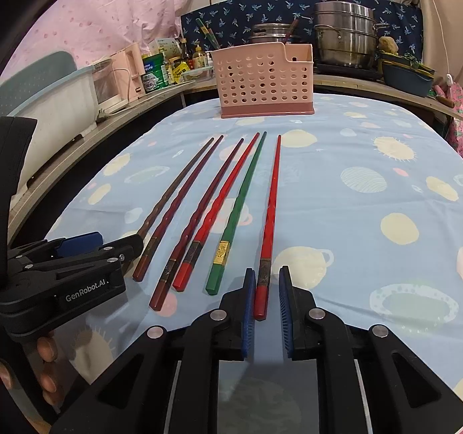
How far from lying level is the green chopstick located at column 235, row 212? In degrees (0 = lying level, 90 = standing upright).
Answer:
1°
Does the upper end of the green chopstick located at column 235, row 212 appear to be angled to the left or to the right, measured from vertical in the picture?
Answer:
to the right
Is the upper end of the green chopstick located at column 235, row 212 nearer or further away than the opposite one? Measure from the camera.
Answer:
further away
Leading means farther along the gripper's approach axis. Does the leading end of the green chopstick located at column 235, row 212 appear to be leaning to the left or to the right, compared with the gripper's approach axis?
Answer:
to the right
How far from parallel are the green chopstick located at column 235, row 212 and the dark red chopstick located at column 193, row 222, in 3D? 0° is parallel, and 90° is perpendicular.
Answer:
2°
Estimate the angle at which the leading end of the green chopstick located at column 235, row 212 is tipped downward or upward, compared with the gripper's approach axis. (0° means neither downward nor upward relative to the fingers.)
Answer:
32° upward
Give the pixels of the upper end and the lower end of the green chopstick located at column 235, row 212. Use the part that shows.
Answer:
column 266, row 131 and column 209, row 294
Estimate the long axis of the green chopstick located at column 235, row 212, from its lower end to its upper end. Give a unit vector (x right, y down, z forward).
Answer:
[0.25, -0.70, 0.67]
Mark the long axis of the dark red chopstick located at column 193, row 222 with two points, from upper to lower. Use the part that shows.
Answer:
column 242, row 138 and column 153, row 309
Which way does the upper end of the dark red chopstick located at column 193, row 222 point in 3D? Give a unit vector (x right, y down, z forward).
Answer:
[0.28, -0.71, 0.65]
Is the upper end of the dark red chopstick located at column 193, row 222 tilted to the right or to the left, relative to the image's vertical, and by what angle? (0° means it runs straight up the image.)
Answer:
27° to the right
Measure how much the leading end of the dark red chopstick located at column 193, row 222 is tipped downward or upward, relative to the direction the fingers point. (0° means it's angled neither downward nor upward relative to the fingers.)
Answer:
33° upward
